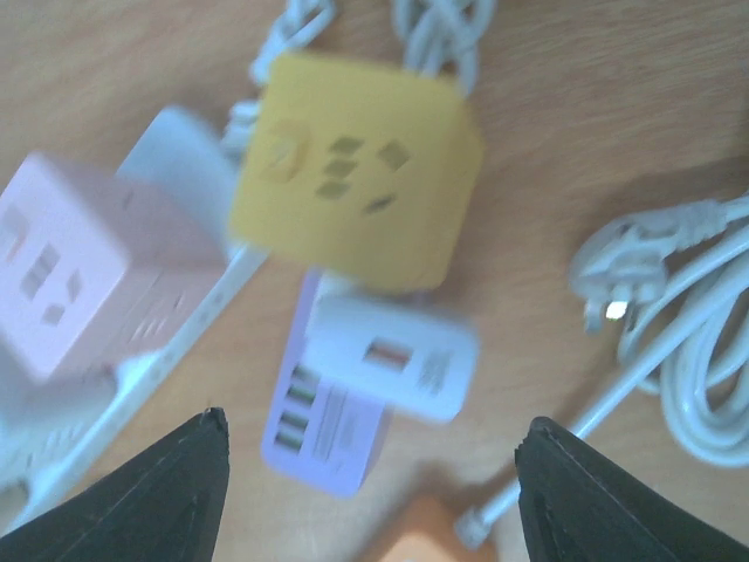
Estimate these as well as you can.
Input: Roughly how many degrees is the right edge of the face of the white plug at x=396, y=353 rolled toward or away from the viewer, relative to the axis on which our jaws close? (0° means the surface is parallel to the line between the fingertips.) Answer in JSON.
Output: {"direction": "toward", "degrees": 14}
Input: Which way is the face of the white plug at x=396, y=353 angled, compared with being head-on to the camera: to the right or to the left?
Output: left
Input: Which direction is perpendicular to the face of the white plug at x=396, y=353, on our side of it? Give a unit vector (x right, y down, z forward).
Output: x=-0.24, y=0.05, z=-0.97
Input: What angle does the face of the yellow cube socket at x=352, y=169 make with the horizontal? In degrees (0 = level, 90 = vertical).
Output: 3 degrees
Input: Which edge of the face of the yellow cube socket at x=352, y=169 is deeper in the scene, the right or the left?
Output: left
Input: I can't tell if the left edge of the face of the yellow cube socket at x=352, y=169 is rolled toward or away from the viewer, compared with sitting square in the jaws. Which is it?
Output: away
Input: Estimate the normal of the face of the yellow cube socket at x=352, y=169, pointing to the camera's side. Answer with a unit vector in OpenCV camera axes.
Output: x=-0.29, y=0.02, z=-0.96
